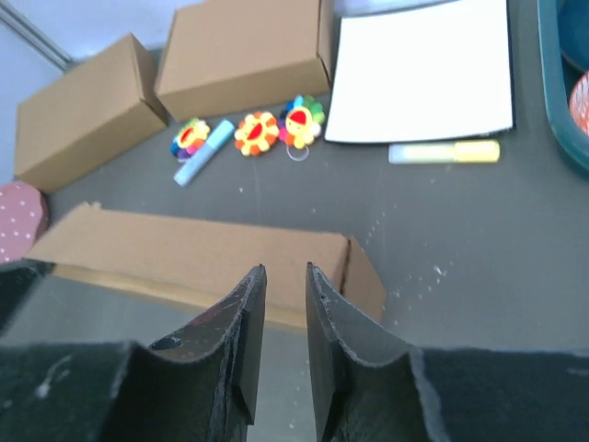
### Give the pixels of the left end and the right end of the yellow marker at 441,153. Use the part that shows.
388,155 and 500,150

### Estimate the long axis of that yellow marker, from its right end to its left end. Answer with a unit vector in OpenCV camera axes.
x=-0.90, y=-0.03, z=0.44

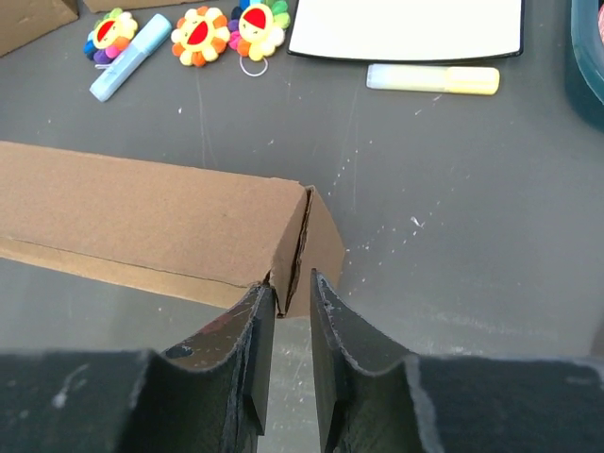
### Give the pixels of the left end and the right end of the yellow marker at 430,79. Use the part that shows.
367,76 and 499,82

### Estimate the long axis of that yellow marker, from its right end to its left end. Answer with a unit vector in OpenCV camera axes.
x=-0.95, y=-0.15, z=0.27

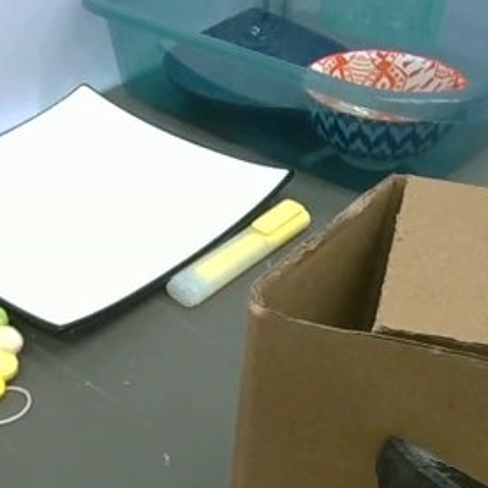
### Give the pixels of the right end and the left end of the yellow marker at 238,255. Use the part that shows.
305,208 and 173,299

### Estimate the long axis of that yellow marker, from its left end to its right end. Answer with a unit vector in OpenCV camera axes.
x=0.66, y=-0.44, z=0.61

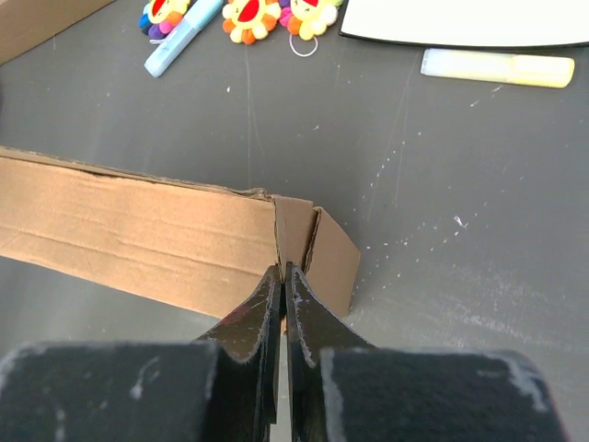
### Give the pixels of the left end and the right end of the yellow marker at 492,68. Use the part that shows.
423,60 and 572,75

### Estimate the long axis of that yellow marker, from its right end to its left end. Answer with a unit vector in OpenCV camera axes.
x=-0.89, y=-0.26, z=0.36

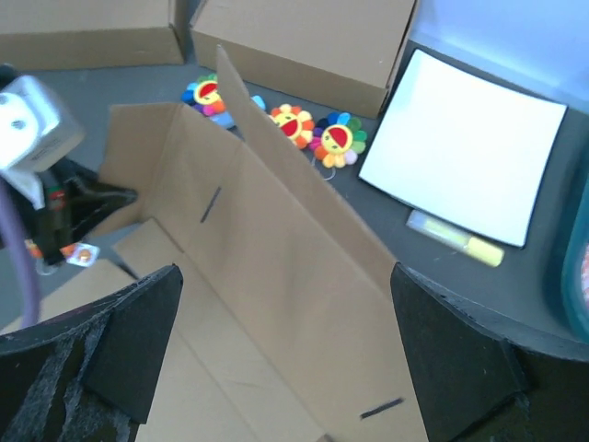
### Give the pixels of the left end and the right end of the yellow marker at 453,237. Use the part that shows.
409,216 and 502,260

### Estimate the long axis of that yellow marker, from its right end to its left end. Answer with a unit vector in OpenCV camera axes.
x=-0.88, y=-0.44, z=0.17

